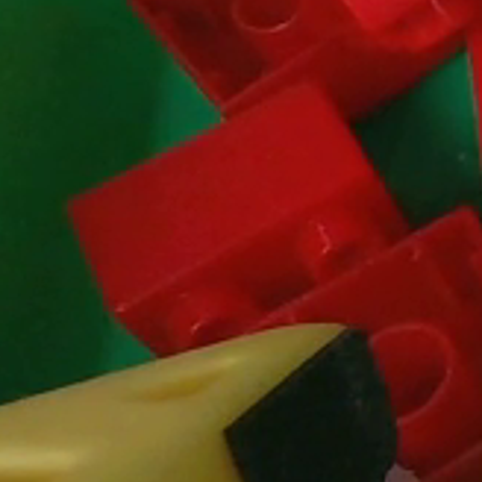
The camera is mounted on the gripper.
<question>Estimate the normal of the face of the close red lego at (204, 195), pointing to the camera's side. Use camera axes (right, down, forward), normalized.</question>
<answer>x=-0.39, y=-0.45, z=-0.80</answer>
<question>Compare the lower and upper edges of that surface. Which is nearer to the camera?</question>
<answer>the lower edge</answer>
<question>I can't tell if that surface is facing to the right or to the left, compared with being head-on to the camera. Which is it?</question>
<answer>to the left</answer>
